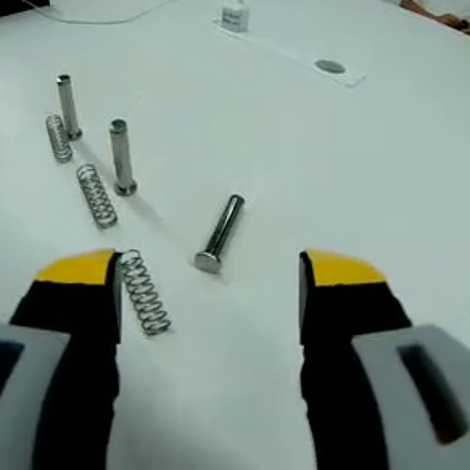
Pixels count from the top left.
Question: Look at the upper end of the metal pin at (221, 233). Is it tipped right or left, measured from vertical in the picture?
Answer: right

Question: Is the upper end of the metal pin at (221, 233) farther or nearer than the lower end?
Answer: farther

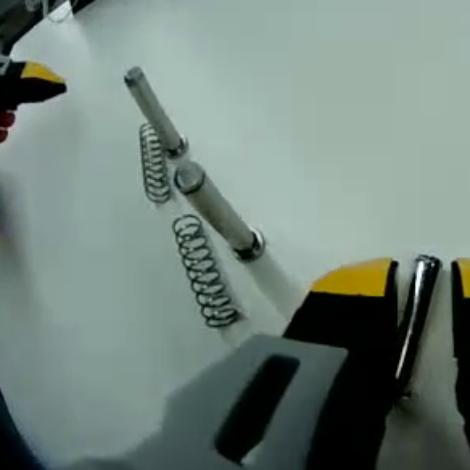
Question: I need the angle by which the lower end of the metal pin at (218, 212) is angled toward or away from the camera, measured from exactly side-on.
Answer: 54 deg away

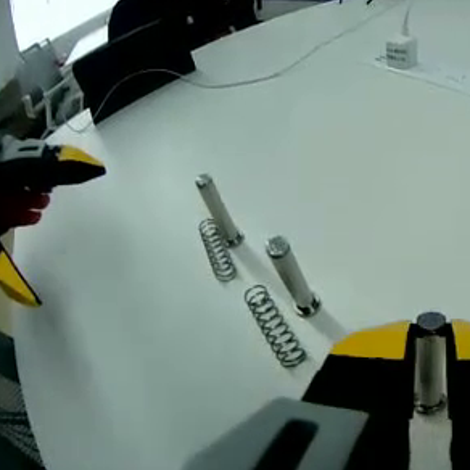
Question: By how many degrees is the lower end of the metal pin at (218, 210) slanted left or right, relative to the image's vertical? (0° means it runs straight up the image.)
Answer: 27 deg right

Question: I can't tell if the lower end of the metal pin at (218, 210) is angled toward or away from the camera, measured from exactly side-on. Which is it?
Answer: away

